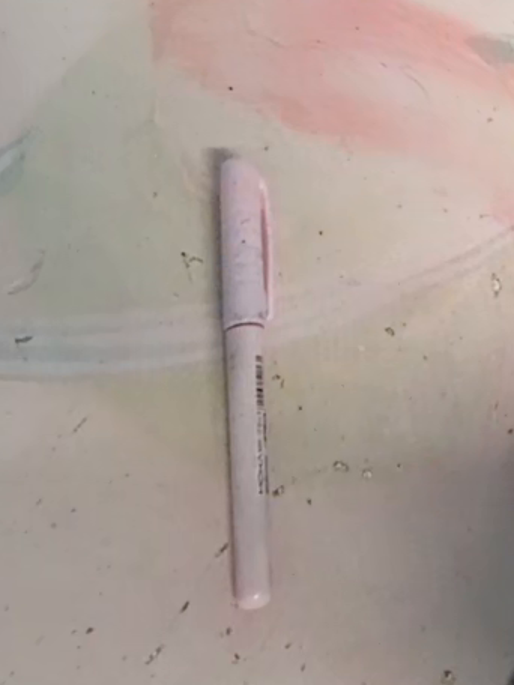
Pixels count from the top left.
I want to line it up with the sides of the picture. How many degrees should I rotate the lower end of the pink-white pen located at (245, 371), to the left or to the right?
Turn it 1 degree left
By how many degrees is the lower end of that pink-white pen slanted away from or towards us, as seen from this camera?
15 degrees towards
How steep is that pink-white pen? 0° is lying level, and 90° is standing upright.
4 degrees
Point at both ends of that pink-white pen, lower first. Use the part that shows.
(248, 610) and (243, 149)
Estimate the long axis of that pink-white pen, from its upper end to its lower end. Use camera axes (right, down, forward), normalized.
x=0.05, y=0.96, z=-0.27
